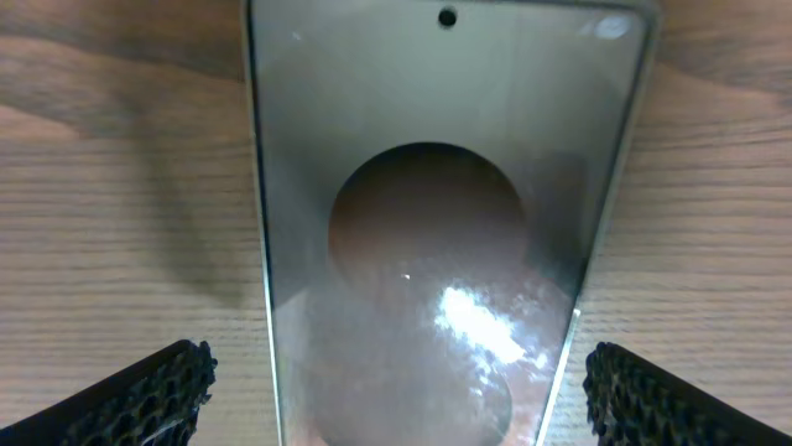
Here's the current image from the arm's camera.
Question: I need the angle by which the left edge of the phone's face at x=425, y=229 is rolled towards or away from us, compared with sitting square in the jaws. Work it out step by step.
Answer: Normal (right, down, forward): (-0.01, 0.37, -0.93)
Line between the fingertips: (1.00, 0.01, -0.01)
Result: 0 degrees.

